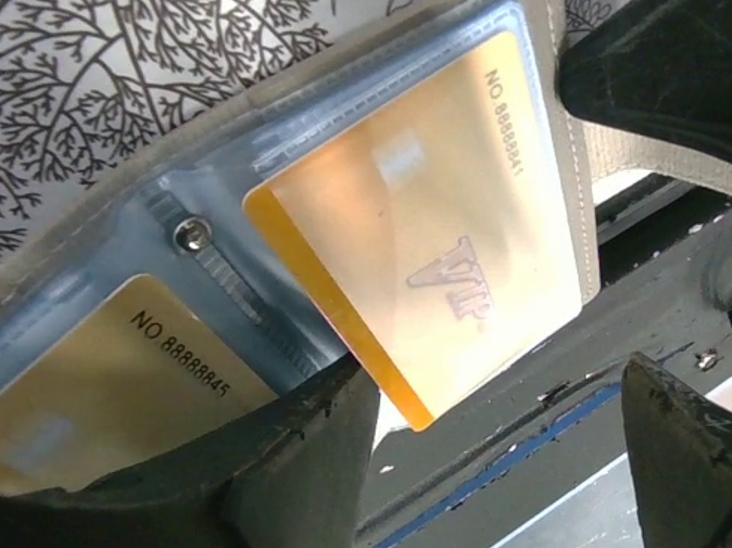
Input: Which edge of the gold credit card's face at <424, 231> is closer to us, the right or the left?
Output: Left
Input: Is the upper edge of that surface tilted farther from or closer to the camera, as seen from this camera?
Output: Closer
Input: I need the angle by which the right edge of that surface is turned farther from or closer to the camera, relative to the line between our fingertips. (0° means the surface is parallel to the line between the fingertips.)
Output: Farther by 38 degrees
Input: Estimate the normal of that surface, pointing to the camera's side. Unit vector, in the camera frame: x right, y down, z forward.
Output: [0.48, 0.50, -0.72]
